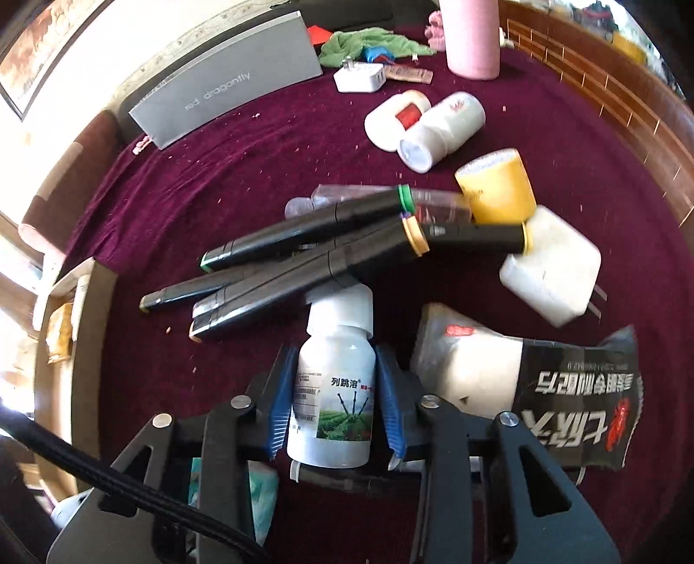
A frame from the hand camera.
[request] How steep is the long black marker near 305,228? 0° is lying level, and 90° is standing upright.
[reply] 12°
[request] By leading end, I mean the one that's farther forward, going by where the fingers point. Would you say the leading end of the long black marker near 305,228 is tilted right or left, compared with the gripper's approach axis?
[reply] left
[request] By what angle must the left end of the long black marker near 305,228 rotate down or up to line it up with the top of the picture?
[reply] turn it up by 18°
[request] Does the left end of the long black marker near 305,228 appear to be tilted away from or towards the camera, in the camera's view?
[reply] away
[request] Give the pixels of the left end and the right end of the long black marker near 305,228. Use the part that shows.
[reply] 200,265 and 412,198
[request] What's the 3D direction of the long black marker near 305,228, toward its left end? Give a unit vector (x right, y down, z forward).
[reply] [-0.91, 0.17, 0.39]
